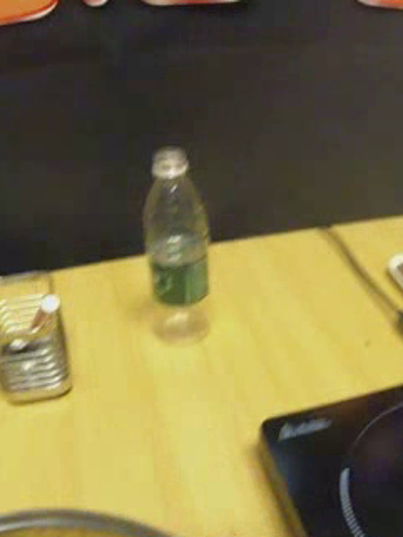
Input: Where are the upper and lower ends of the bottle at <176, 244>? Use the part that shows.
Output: <168, 147> and <184, 340>
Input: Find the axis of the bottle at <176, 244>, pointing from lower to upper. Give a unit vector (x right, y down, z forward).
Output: [-0.05, -0.92, -0.40]
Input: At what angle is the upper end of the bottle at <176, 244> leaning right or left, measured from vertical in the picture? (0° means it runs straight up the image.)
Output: left by 5 deg
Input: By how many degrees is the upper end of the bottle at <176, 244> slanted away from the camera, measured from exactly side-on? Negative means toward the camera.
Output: -21
